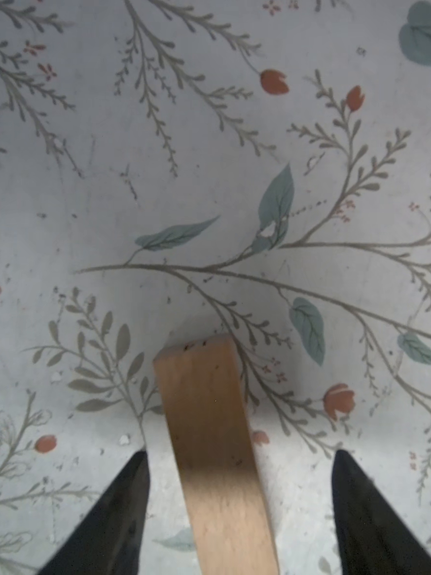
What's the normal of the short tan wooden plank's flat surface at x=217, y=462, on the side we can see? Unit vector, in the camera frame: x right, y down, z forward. (-0.06, 0.10, -0.99)
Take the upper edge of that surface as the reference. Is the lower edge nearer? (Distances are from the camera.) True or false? False.
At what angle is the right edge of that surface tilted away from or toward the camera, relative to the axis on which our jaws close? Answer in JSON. {"direction": "none", "degrees": 0}
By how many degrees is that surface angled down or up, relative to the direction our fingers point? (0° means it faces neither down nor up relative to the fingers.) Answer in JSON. {"direction": "up", "degrees": 22}
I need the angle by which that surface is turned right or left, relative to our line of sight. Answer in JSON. {"direction": "left", "degrees": 3}
